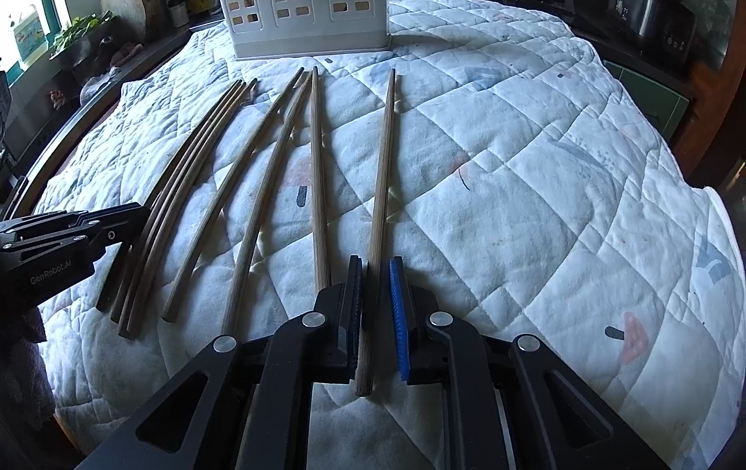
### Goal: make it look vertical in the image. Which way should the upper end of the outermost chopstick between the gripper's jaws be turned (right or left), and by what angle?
Turn it 6 deg left.

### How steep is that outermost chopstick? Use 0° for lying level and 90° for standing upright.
0 deg.

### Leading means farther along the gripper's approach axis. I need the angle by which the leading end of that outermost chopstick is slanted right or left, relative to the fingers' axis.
7 deg right.

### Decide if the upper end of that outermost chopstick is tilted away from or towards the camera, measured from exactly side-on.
Away.

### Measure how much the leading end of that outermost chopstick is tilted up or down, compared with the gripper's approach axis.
36 deg up.

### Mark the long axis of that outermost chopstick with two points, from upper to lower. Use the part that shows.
(392,69) and (360,396)

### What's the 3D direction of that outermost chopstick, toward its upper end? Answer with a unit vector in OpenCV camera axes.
x=0.09, y=-0.85, z=0.52

